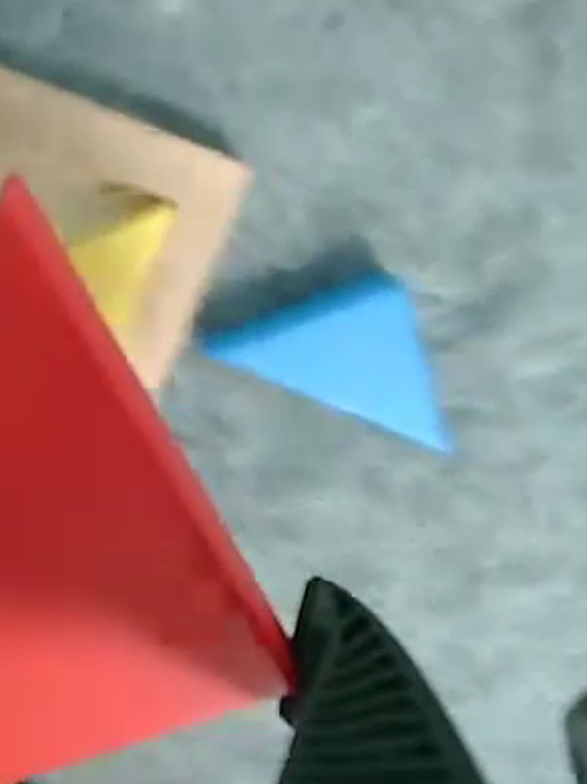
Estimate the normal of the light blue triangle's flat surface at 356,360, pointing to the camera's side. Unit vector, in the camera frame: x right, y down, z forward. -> x=0.24, y=0.34, z=-0.91
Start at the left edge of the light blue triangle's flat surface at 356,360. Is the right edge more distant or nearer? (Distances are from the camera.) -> more distant
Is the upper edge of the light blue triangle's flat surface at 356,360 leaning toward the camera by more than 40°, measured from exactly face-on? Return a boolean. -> false
